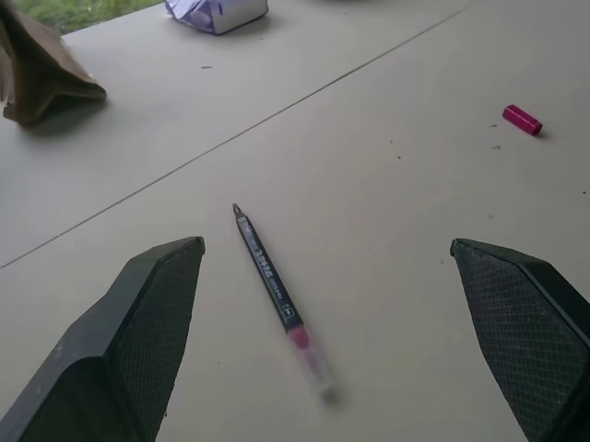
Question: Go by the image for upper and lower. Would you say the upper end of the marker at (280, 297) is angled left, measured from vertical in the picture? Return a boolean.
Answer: true

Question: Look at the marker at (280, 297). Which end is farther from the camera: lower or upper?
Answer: upper

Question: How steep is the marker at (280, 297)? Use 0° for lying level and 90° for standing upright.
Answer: 2 deg

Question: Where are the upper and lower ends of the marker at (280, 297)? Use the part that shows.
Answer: (235, 203) and (330, 400)

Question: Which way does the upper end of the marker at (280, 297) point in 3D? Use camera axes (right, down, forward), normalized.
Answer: (-0.42, -0.70, 0.58)

